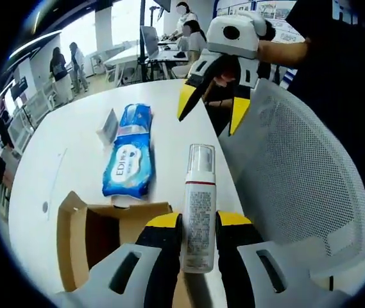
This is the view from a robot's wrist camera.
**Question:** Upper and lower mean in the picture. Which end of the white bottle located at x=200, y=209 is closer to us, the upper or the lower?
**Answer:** Lower

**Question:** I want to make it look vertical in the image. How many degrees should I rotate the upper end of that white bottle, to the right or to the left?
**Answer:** Turn it left by 3 degrees

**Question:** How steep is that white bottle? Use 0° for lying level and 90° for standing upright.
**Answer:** 5 degrees

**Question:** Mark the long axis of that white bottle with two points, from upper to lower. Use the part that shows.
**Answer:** x=203, y=144 and x=196, y=273

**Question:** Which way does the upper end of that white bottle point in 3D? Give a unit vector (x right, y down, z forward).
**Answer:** [0.12, -0.84, 0.53]

